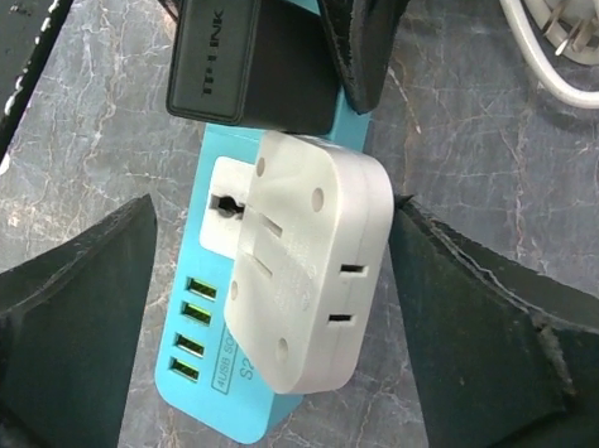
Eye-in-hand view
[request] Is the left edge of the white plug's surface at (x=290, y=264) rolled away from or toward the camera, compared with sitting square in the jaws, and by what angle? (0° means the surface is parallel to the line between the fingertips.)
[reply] Away by 60 degrees.
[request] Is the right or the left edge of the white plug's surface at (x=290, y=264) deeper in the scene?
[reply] Left.
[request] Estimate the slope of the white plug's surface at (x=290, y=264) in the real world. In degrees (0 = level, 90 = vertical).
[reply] 57 degrees.
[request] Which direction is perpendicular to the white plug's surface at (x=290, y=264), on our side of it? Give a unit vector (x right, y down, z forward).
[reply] x=-0.85, y=-0.05, z=-0.53
